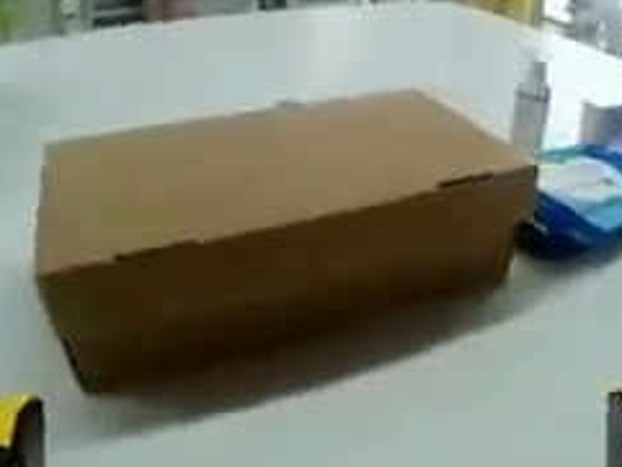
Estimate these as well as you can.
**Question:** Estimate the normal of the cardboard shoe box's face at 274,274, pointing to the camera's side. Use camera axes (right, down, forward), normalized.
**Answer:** [0.38, 0.55, -0.74]

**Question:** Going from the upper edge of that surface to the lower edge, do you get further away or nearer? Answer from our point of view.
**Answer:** further away

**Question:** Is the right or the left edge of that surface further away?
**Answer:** the right edge

